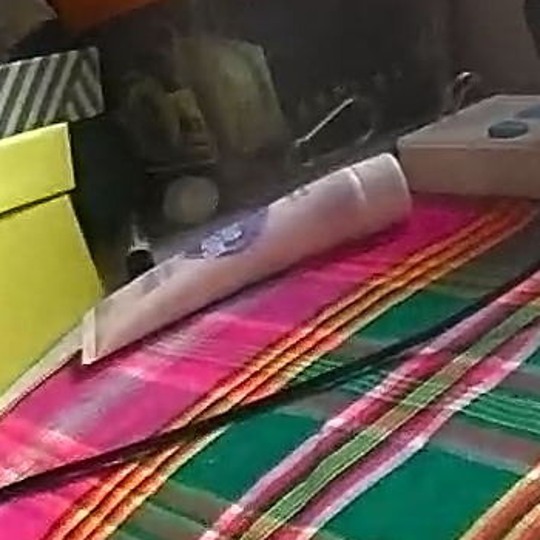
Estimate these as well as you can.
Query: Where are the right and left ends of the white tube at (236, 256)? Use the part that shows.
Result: (406, 177) and (74, 349)
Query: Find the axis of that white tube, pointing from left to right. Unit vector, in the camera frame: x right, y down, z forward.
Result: x=0.91, y=-0.42, z=0.03
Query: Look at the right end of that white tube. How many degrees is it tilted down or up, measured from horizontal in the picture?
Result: 27° up
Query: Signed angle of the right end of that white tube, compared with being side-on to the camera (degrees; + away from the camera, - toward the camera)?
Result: 0
